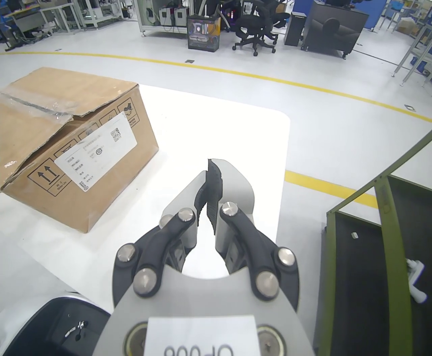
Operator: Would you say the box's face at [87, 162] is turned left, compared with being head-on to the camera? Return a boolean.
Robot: False
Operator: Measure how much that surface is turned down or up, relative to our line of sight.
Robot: 21 deg down.
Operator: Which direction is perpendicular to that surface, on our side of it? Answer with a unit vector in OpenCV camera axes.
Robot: (0.92, 0.34, -0.20)
